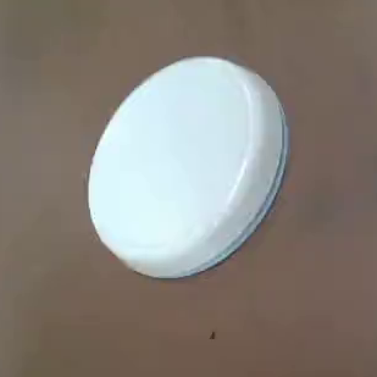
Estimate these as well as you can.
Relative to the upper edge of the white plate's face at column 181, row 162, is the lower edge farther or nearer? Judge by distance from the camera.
Nearer.
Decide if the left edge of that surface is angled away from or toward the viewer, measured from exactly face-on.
Away.
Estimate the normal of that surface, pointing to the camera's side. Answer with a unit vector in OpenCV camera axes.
[-0.59, -0.38, -0.71]
